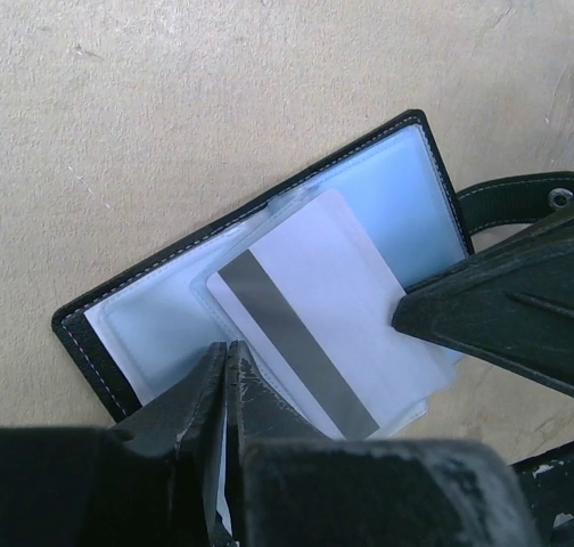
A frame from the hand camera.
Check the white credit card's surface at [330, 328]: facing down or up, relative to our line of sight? down
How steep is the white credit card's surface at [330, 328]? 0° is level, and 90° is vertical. 11°
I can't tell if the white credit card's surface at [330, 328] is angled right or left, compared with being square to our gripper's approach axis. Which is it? right
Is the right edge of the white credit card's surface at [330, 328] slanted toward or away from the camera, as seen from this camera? away
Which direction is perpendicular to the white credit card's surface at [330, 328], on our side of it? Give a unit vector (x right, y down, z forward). (0.30, 0.12, -0.95)
